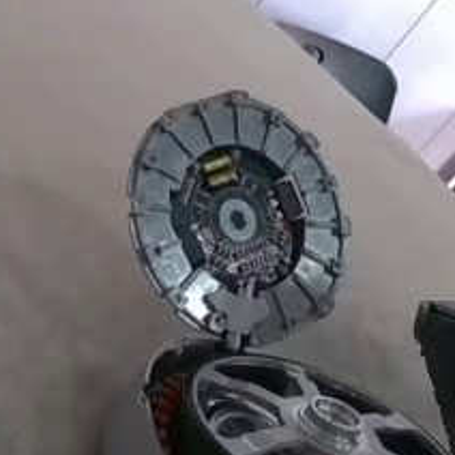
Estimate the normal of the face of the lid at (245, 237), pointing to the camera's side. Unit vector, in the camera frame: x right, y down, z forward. [0.46, -0.13, -0.88]
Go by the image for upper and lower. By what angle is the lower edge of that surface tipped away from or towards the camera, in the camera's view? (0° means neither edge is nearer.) towards by 8°
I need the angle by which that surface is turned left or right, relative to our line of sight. right by 29°
